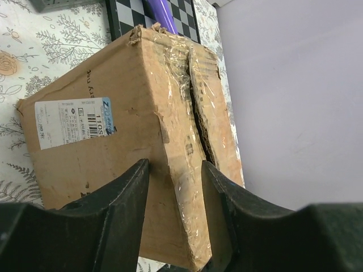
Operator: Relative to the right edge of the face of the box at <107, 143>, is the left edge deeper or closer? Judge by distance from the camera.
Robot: deeper
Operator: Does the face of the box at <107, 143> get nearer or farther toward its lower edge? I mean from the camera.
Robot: farther
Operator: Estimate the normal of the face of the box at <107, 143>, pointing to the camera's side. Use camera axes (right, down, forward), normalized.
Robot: (-0.56, 0.21, -0.80)
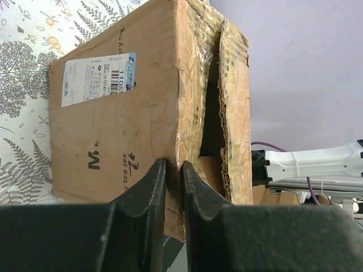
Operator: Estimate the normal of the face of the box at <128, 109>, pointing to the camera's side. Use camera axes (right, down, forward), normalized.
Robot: (-0.64, 0.03, -0.77)
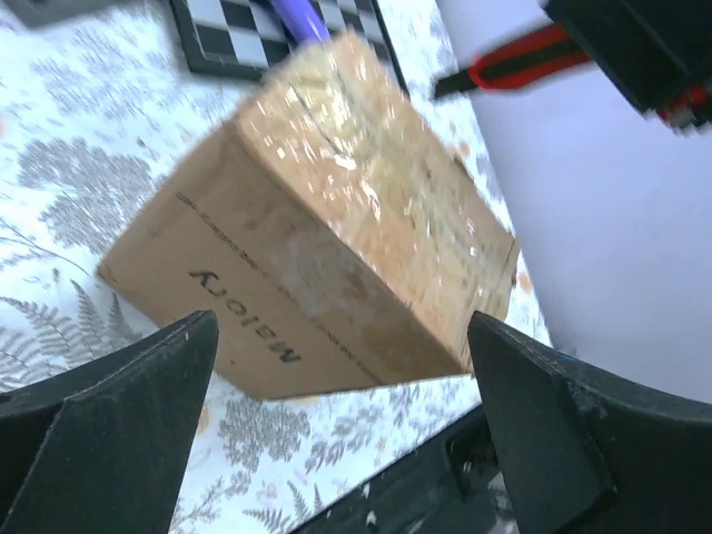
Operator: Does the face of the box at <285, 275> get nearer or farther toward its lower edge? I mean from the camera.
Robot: farther
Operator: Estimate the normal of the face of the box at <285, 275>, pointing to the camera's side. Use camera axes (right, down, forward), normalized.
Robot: (-0.37, 0.69, -0.62)
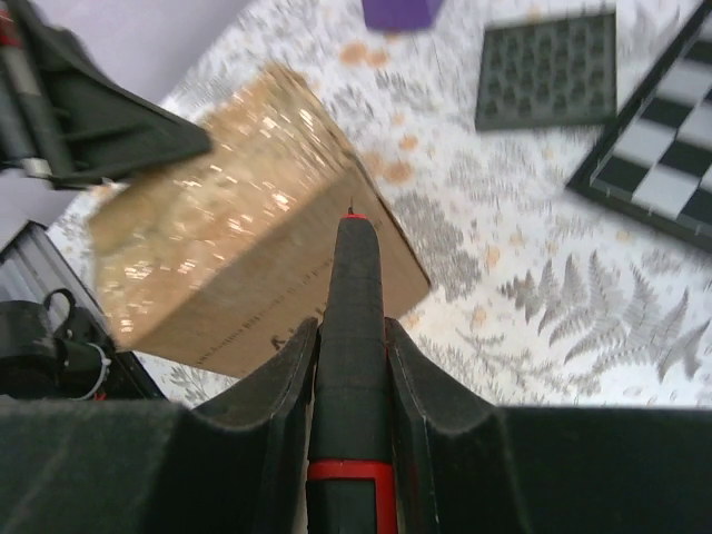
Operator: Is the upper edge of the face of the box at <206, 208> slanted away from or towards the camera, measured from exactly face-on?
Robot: away
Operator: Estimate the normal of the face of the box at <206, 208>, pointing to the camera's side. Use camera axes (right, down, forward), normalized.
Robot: (-0.30, -0.38, -0.87)
